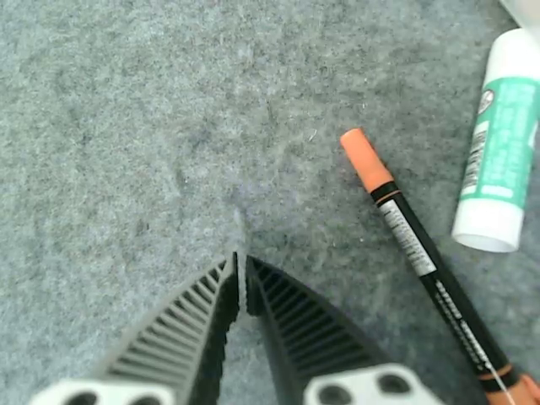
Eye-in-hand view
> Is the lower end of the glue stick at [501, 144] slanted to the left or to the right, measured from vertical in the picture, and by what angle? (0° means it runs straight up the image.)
9° to the left
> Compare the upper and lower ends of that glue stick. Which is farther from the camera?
the upper end
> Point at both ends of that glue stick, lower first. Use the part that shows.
[484, 250] and [519, 29]
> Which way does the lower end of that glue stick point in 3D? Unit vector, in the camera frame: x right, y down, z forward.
[-0.26, 0.95, -0.17]
